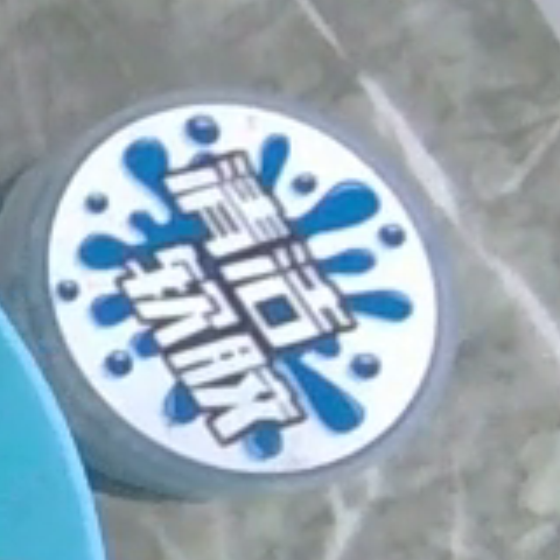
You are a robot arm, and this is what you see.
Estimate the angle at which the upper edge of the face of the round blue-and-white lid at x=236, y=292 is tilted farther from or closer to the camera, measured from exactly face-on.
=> 11 deg farther
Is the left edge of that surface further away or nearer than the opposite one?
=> nearer
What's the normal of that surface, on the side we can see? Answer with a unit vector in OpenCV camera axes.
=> x=0.47, y=-0.18, z=-0.86
